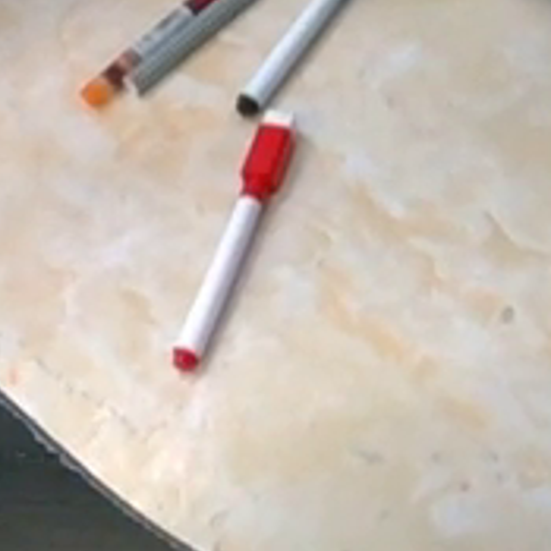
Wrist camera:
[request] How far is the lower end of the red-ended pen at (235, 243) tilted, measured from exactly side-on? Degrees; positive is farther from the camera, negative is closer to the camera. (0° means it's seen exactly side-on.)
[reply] -26
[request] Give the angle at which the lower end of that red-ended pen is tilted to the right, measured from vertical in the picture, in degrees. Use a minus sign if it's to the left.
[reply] -22
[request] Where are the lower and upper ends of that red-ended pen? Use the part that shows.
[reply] (184, 372) and (286, 115)
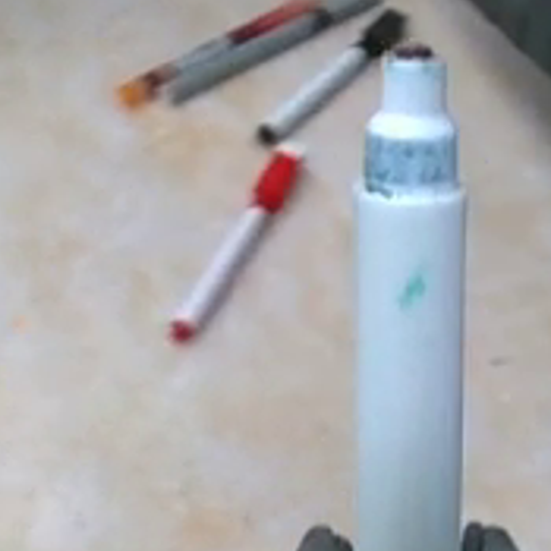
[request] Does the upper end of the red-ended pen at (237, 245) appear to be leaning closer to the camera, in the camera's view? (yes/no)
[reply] no
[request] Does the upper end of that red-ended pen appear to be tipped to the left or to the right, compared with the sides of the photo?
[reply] right
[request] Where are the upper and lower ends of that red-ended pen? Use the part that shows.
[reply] (297, 150) and (177, 341)
